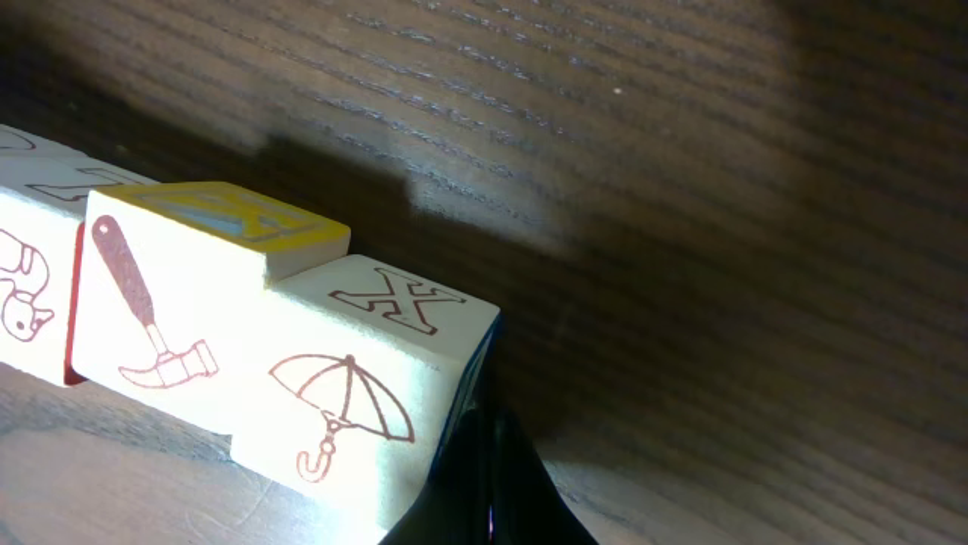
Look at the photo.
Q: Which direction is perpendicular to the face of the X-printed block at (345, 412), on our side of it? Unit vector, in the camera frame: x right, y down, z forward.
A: [-0.17, 0.14, -0.97]
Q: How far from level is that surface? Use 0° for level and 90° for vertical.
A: 4 deg
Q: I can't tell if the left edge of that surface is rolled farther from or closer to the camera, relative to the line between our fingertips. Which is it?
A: Farther from the camera
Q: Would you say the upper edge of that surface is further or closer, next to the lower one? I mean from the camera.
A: Closer
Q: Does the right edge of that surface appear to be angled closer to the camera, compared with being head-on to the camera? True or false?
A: True
